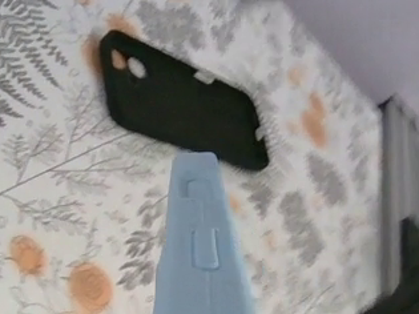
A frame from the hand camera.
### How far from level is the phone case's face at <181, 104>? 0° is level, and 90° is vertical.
1 degree

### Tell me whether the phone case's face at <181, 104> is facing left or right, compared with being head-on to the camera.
Right

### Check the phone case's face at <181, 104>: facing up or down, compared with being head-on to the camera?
Up

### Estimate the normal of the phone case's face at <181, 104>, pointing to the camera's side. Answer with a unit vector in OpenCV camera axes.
x=0.66, y=-0.50, z=-0.56

